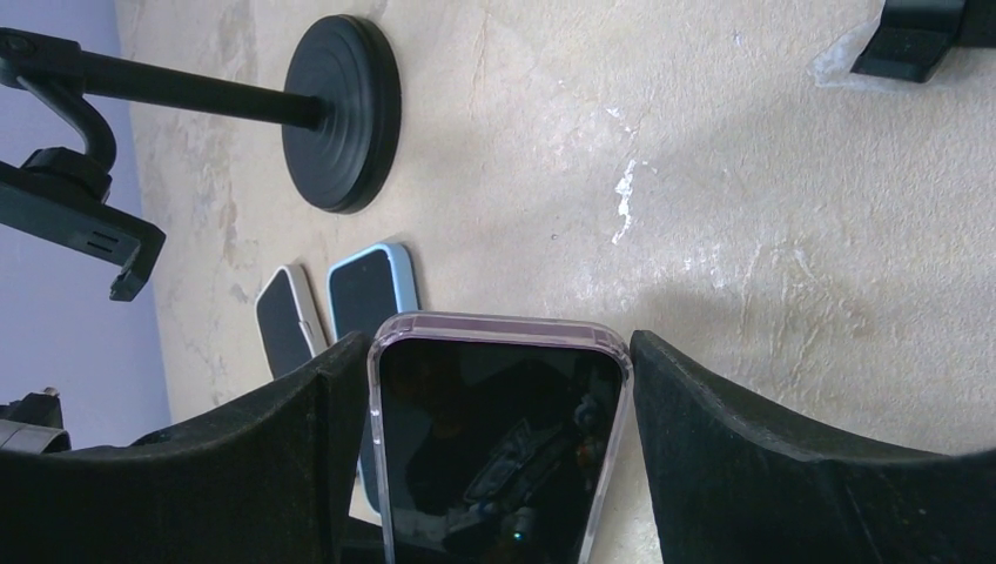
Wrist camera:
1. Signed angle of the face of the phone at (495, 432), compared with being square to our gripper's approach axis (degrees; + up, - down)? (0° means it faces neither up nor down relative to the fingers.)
27
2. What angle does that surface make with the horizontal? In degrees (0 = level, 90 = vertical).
46°
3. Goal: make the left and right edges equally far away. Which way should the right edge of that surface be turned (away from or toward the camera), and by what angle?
turn it 1° away from the camera
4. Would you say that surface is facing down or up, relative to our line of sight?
down
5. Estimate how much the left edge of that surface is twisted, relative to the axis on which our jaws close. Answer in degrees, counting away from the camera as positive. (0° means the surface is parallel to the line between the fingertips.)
0
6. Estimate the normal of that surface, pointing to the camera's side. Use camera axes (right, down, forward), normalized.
x=-0.01, y=0.40, z=-0.92
